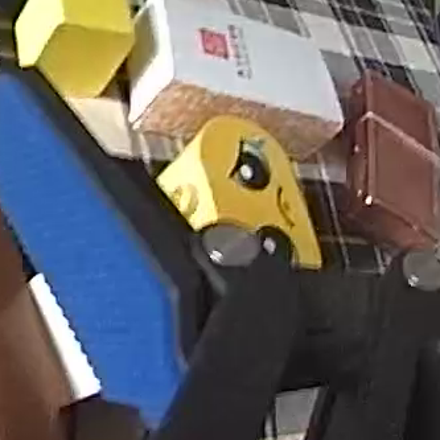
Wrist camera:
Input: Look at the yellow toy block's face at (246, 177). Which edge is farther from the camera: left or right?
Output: the right edge
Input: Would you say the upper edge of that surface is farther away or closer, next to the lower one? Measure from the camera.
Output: farther away
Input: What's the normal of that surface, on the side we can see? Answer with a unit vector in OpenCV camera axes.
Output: (0.59, -0.50, -0.64)
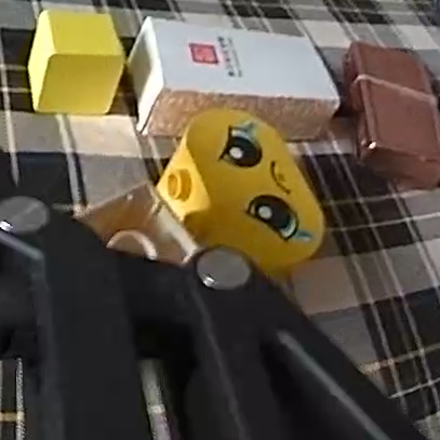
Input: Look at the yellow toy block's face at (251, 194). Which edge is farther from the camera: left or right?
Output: the right edge
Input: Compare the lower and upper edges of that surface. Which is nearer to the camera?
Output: the lower edge
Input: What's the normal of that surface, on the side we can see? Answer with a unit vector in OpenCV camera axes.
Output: (0.39, -0.58, -0.71)
